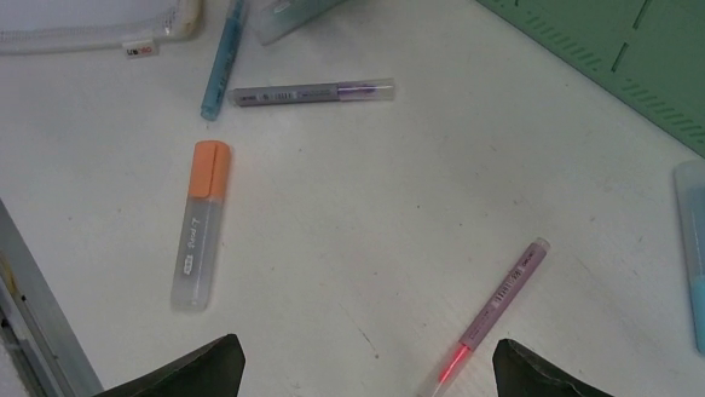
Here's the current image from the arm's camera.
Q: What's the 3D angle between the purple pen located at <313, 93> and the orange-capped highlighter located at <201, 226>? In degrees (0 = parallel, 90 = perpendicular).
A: 85 degrees.
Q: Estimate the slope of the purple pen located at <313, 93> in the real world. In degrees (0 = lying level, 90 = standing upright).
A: 1 degree.
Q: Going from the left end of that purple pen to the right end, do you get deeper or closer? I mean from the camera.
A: Closer.
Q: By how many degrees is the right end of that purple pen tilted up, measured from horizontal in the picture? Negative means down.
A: 4
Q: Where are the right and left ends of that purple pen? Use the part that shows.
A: <394, 88> and <229, 99>
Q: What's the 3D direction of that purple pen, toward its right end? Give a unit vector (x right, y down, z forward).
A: (0.99, -0.04, -0.16)
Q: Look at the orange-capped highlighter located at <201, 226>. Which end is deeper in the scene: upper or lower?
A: The upper end.
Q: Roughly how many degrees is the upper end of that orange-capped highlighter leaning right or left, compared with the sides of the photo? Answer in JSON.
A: {"direction": "right", "degrees": 8}
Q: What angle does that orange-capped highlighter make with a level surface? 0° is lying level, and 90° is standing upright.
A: 4 degrees.
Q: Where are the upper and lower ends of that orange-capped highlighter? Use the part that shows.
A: <214, 140> and <189, 310>
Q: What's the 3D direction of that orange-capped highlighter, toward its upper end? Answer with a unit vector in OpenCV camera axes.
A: (0.10, -0.93, 0.34)
